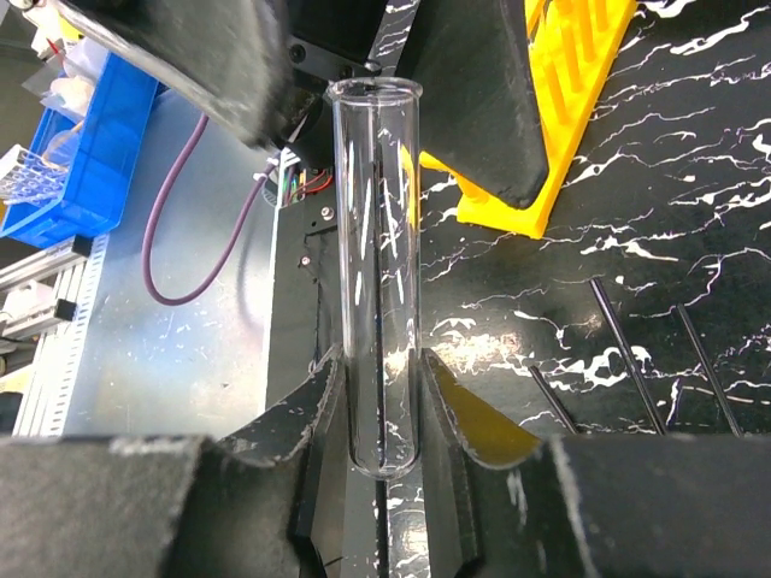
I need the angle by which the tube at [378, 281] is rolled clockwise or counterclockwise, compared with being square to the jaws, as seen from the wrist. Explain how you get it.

Ends: upper [372, 77]; lower [384, 479]
Axis, lower to upper (right, down, forward): x=-0.03, y=-0.97, z=-0.26
Fingers: x=0.00, y=-0.76, z=0.65
Result: counterclockwise by 1 degree

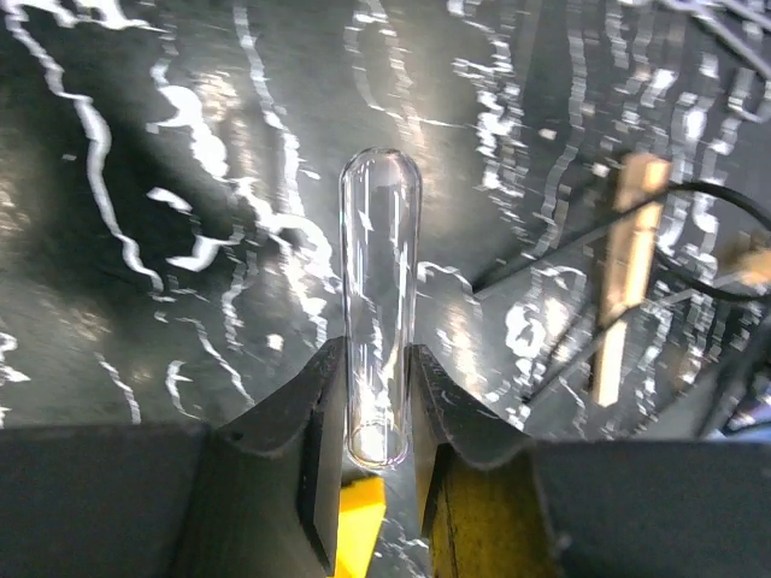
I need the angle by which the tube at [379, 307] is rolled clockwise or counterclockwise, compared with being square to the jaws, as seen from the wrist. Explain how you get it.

Ends: upper [382, 148]; lower [375, 468]
Axis, lower to upper (right, down, forward): x=0.03, y=-0.88, z=-0.47
Fingers: x=0.01, y=-0.76, z=0.66
Result: clockwise by 1 degree

